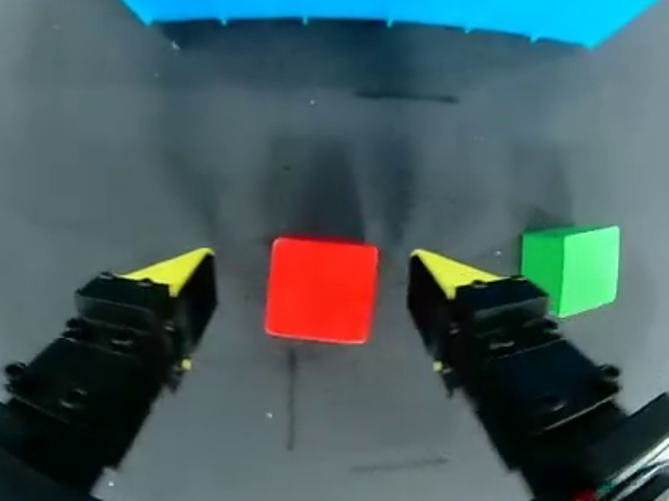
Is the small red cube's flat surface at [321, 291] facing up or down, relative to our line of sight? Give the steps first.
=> Normal (right, down, forward): x=0.02, y=0.11, z=-0.99
Result: down
